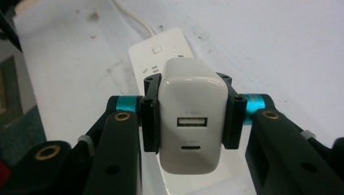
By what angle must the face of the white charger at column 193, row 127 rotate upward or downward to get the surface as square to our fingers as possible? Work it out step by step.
Normal (right, down, forward): (-0.03, 0.35, -0.94)
Fingers: (-0.01, -0.31, 0.95)
Result: Turn it up by 2 degrees.
